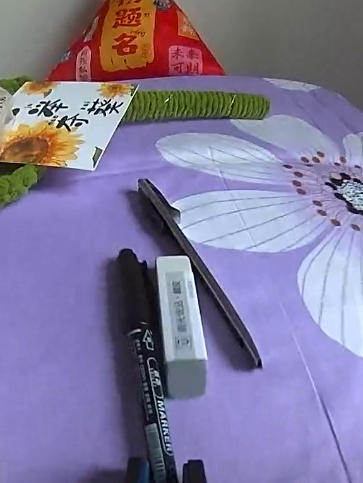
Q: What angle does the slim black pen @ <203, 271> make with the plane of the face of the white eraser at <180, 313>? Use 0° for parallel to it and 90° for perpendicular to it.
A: 2 degrees.
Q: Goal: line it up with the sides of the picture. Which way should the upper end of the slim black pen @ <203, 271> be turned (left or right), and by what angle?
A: Turn it right by 32 degrees.
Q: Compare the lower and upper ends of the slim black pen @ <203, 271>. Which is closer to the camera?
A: Lower.
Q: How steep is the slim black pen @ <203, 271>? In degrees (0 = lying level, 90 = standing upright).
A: 1 degree.
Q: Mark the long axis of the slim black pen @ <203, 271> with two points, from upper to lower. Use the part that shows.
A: <141, 178> and <261, 367>
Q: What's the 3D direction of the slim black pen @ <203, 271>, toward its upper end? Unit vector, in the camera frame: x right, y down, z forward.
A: (-0.41, -0.65, 0.63)
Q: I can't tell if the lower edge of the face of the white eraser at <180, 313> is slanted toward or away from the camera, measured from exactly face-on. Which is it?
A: Toward.
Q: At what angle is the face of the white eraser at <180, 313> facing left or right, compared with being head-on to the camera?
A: Right by 4 degrees.
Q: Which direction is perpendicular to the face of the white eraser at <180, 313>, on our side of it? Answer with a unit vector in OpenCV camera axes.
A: (0.05, -0.74, -0.67)
